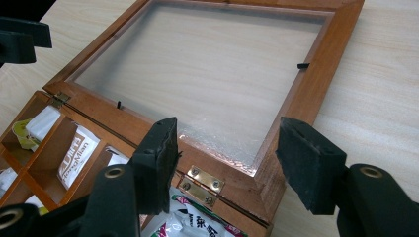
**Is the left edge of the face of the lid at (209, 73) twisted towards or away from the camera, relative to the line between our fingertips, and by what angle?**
20 degrees away.

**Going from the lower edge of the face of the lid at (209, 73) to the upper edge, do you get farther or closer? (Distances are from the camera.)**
Farther.

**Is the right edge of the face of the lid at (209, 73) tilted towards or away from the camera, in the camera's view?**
Towards.

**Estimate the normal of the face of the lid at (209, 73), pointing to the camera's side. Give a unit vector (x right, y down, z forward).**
[-0.33, -0.39, -0.86]

